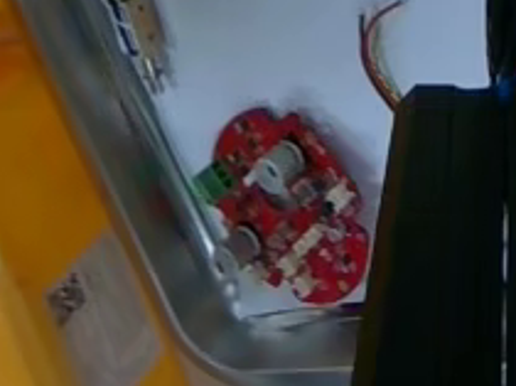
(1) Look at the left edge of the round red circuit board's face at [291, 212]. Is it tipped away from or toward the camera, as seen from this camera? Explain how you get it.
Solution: Normal (right, down, forward): x=-0.66, y=0.50, z=-0.56
Result: Away.
